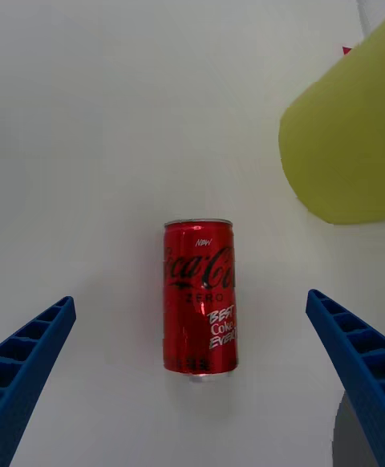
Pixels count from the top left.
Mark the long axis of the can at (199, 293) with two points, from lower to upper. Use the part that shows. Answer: (199, 376) and (199, 219)
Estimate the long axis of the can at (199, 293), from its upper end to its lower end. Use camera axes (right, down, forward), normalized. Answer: x=0.00, y=0.99, z=-0.12
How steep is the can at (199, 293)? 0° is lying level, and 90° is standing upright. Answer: 1 degree
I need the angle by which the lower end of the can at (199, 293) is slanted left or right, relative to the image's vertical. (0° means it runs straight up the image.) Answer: 0 degrees
